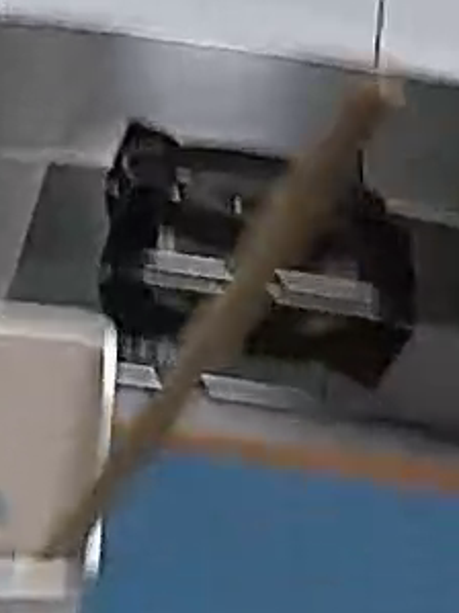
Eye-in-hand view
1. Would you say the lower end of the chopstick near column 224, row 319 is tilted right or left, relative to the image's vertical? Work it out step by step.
Ends: lower column 52, row 561; upper column 388, row 76
Result: left
